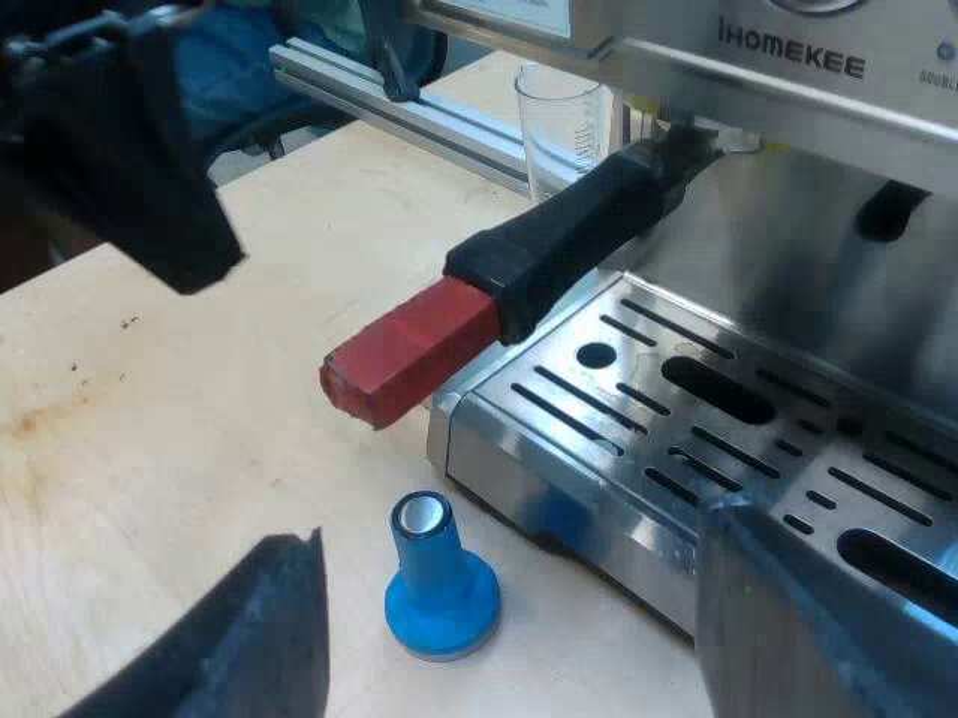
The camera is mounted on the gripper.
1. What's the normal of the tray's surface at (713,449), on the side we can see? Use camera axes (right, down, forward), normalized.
x=-0.12, y=-0.74, z=-0.66
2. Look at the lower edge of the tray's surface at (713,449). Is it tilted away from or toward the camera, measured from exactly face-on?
Toward.
